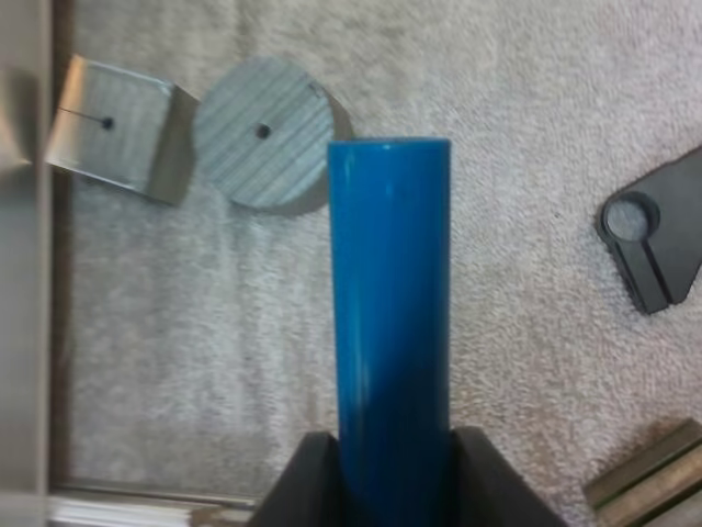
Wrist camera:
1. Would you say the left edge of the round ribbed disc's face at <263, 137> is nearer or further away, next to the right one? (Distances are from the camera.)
further away
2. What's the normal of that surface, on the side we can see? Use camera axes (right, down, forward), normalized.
[-0.25, 0.01, -0.97]
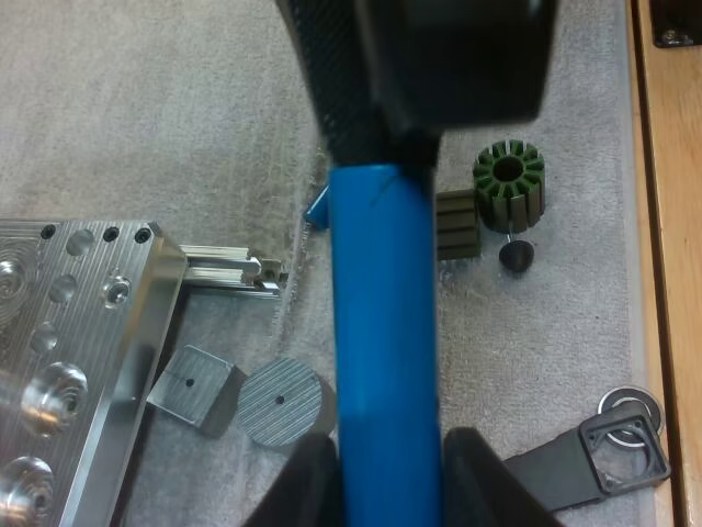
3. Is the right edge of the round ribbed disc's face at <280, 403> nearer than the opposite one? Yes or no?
yes
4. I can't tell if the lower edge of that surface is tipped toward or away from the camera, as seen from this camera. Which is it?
toward
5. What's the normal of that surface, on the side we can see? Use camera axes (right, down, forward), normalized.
[-0.29, -0.43, -0.85]
